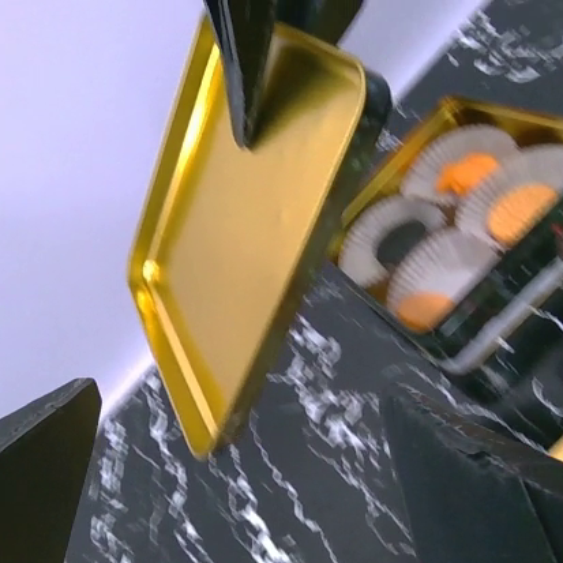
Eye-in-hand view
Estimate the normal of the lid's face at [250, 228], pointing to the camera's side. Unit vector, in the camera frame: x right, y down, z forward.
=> x=-0.84, y=-0.12, z=-0.53
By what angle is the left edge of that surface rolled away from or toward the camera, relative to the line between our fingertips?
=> 61 deg away.
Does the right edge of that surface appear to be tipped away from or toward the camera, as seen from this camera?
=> Toward.
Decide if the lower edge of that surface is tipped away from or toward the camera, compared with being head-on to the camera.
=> Toward.
